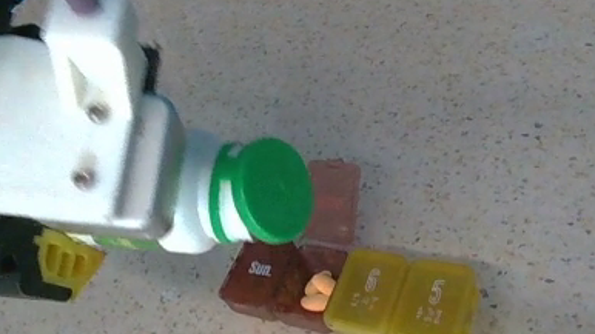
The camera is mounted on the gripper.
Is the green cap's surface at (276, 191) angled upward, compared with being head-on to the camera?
yes
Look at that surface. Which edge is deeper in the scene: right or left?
right
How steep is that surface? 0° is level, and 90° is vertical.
74 deg
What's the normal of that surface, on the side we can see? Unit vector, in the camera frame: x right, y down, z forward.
(0.78, -0.17, -0.61)
